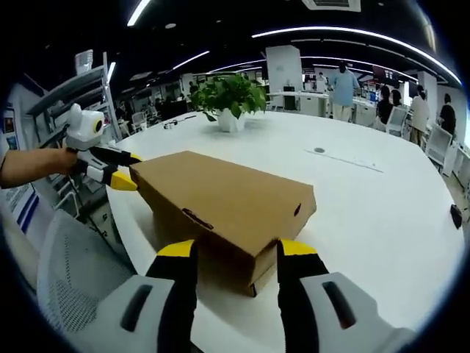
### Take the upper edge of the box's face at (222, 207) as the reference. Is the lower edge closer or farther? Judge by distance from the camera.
closer

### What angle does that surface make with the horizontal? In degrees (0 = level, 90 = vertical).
12°

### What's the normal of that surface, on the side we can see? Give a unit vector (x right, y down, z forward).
x=0.02, y=-0.91, z=-0.41

